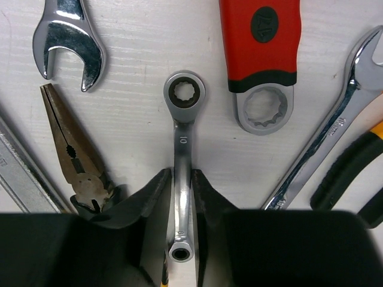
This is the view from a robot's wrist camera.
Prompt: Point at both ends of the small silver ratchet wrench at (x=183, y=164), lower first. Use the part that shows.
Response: (x=181, y=262) and (x=184, y=71)

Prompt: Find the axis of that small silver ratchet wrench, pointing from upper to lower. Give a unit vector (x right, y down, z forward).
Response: x=-0.03, y=0.92, z=0.40

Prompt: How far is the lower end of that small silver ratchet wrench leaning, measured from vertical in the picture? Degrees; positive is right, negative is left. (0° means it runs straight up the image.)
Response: -1

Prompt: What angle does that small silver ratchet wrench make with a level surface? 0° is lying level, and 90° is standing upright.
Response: 2°

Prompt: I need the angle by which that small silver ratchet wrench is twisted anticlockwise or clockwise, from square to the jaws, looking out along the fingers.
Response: 1° clockwise

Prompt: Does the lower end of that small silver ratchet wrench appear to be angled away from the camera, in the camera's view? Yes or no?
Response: Yes

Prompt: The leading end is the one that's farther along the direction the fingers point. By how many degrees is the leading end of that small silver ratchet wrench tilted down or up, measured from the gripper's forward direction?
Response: 64° up

